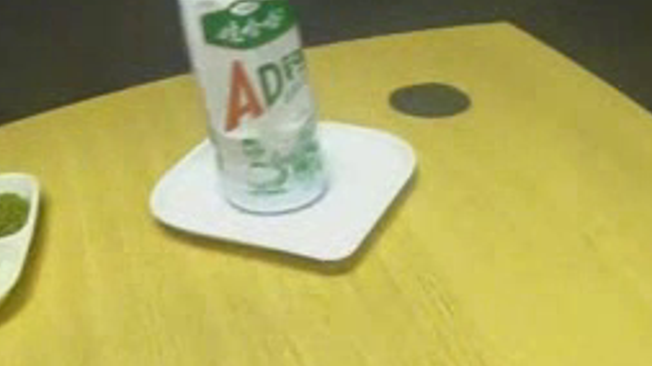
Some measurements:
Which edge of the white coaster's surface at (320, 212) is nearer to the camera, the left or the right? the right edge
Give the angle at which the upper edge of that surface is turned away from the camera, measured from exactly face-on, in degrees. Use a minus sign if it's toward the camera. 56
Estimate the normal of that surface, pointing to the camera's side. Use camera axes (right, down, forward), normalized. (-0.10, -0.84, -0.53)
